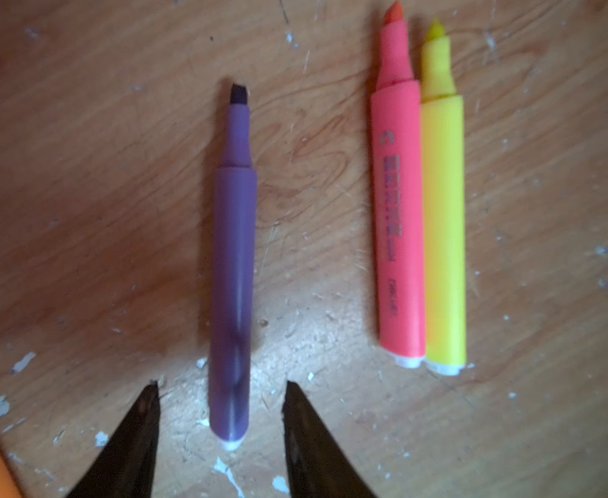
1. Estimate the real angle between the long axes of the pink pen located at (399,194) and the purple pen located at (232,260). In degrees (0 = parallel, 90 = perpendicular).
9°
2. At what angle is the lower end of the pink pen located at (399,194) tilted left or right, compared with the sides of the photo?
right by 1°
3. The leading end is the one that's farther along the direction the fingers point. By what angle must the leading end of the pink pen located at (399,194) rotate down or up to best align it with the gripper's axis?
turn it down by 71°
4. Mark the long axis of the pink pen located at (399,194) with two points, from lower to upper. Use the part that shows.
(403,366) and (393,2)
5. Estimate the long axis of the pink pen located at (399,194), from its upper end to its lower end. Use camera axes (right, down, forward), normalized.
x=0.07, y=0.98, z=0.20
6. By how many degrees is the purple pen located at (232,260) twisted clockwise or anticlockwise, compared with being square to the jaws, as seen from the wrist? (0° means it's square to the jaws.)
clockwise by 2°
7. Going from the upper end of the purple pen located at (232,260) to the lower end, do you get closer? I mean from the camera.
no
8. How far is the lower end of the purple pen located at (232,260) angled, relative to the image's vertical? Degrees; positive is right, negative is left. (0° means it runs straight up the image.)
-2
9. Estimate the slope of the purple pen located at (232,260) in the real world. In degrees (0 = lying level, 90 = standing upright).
2°
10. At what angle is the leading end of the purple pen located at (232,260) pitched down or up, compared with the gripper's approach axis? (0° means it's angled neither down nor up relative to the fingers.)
up by 69°
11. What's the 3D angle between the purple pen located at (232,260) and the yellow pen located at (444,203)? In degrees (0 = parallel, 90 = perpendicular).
9°
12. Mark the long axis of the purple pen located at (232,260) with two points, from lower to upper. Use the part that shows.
(226,450) and (238,84)
